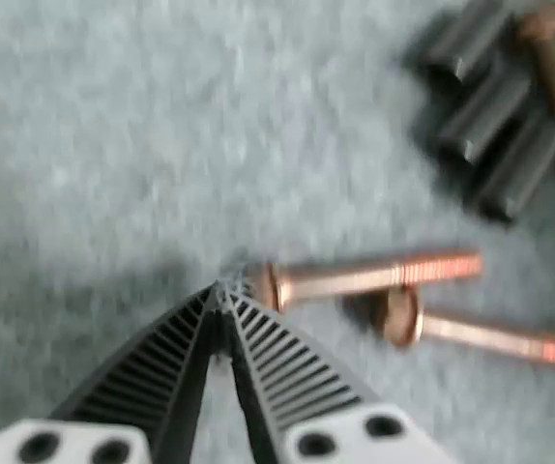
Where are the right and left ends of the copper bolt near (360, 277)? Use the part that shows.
(481, 262) and (253, 291)
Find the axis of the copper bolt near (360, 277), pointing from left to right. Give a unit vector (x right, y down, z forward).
(0.98, -0.12, 0.13)
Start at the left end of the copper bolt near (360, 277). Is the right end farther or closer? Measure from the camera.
Farther
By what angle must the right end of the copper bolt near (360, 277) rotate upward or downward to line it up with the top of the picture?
Turn it downward by 7 degrees
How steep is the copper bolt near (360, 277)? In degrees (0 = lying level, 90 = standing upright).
4 degrees
